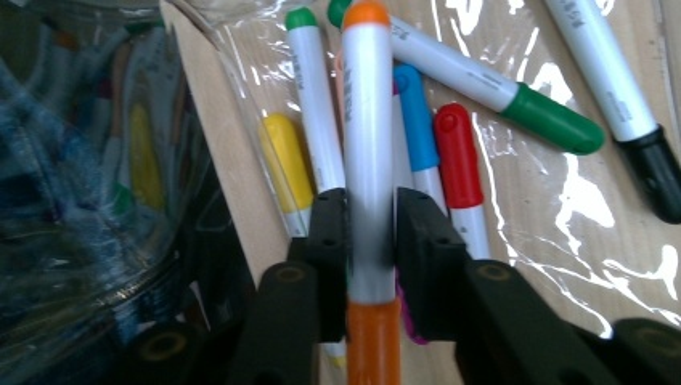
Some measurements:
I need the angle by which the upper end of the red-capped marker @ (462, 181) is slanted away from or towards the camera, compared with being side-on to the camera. Towards the camera by 6°
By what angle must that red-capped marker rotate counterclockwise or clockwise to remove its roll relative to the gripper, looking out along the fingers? Turn it clockwise by 12°
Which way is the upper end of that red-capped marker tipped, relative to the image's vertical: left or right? Left
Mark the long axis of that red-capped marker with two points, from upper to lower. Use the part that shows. (448, 104) and (476, 258)
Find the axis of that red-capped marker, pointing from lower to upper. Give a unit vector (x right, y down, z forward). [-0.20, -0.98, -0.06]
